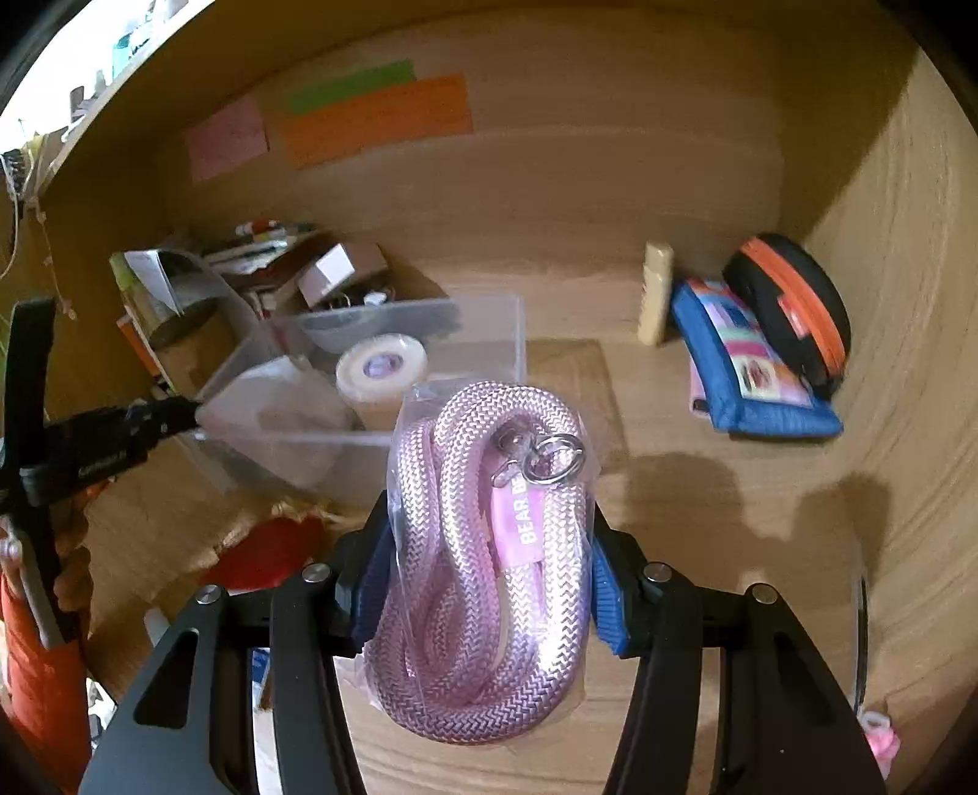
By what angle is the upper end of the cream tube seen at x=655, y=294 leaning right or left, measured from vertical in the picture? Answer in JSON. {"direction": "right", "degrees": 5}
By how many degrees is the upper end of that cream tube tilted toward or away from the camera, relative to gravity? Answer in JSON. {"direction": "toward", "degrees": 1}
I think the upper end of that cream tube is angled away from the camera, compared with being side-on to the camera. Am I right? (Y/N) N
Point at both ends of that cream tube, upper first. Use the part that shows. x=659, y=244 and x=650, y=345
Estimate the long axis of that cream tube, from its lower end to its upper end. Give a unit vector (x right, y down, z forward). (-0.13, -0.76, -0.64)
